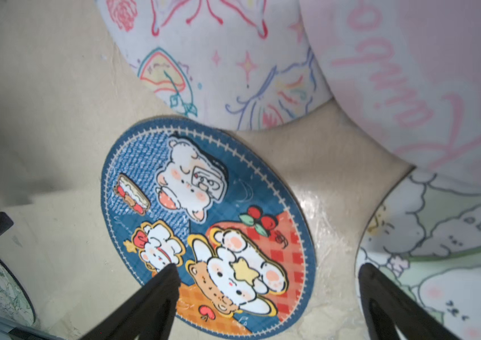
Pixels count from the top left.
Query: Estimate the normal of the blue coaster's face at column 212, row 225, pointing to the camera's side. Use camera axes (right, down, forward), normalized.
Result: (-0.42, 0.32, -0.85)
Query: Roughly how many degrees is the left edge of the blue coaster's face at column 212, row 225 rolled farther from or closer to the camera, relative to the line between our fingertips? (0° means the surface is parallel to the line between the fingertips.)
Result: farther from the camera by 16 deg
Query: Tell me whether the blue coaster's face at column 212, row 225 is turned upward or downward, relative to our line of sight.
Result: downward
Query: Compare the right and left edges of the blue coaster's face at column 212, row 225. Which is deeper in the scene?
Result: the left edge
